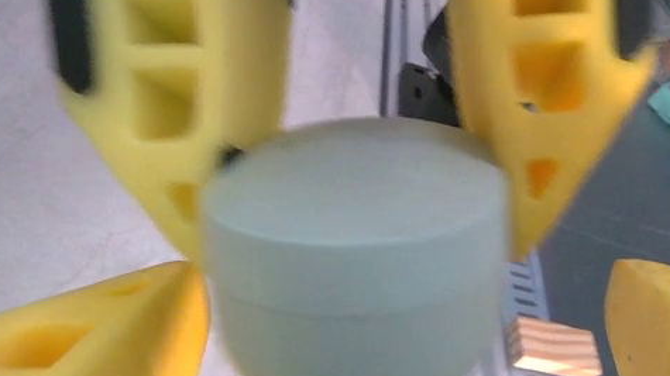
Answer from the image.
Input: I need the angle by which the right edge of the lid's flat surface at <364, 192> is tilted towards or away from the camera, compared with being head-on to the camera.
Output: 5 deg towards
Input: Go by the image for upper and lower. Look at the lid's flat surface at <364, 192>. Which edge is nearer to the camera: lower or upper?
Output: lower
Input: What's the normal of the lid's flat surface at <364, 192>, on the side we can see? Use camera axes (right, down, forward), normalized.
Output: x=-0.06, y=-0.90, z=-0.43
